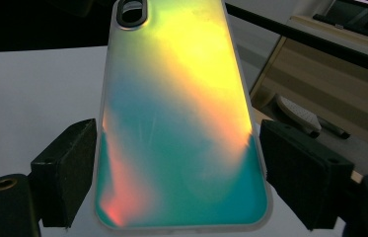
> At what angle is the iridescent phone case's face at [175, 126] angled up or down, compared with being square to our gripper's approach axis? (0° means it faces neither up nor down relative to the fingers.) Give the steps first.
Normal (right, down, forward): [0.07, -0.35, -0.93]
Fingers: [-0.12, -0.31, 0.94]
Result: 38 deg up
